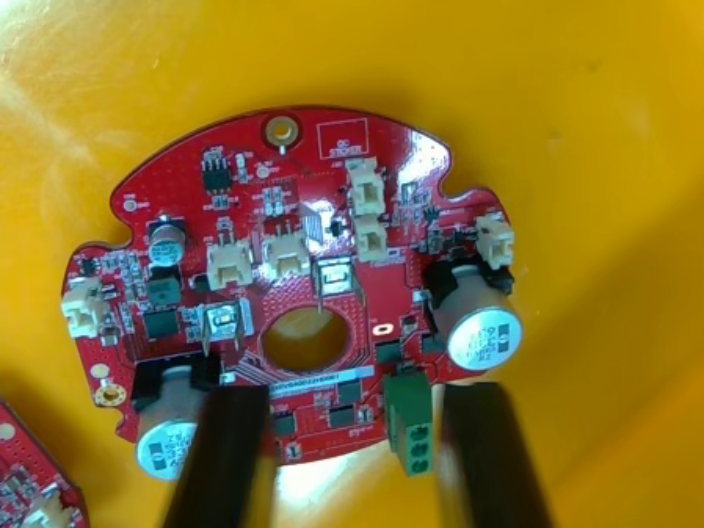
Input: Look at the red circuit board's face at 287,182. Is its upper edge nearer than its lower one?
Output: Yes
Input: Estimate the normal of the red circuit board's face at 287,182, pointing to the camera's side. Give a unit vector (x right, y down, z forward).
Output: (0.16, 0.51, -0.84)
